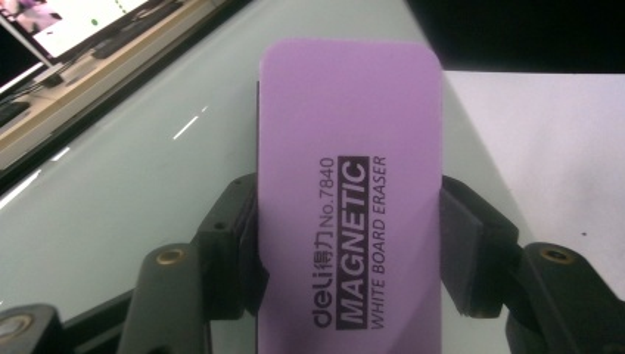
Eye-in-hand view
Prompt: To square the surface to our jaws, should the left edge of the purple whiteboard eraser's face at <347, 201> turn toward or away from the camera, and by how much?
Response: turn it 3 degrees away from the camera

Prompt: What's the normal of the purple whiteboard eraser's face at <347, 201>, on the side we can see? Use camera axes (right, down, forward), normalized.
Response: [0.06, -0.02, -1.00]

